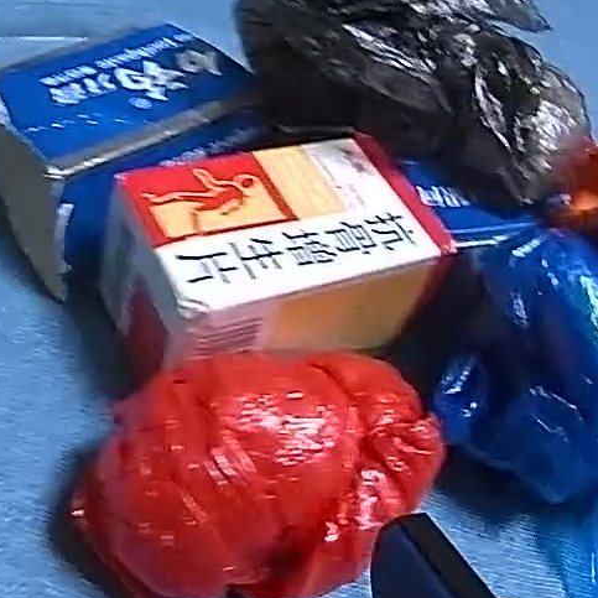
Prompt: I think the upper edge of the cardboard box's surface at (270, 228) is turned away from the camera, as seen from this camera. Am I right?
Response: Yes

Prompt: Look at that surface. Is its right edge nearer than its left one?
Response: No

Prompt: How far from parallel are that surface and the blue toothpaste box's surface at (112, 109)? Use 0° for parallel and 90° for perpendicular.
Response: 1°

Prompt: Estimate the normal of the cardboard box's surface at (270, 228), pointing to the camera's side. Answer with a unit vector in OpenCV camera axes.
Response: (0.29, -0.64, -0.71)

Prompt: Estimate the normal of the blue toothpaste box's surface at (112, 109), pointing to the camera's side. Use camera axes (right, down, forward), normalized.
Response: (0.28, -0.65, -0.71)

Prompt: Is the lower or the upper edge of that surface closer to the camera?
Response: The lower edge

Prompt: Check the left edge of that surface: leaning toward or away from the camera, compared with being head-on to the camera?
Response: Toward the camera

